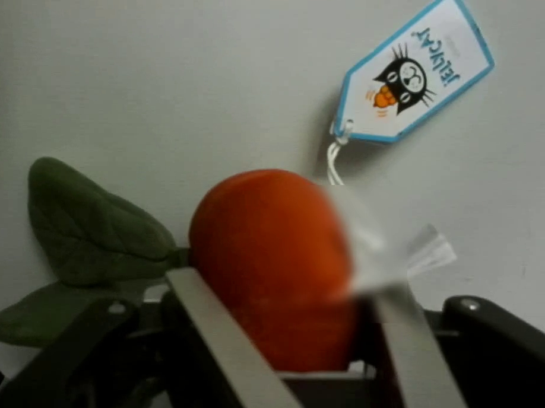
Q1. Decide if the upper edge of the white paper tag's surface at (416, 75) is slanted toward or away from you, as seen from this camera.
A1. toward

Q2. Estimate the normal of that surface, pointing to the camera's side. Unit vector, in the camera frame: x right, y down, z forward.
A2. x=0.00, y=0.54, z=-0.84

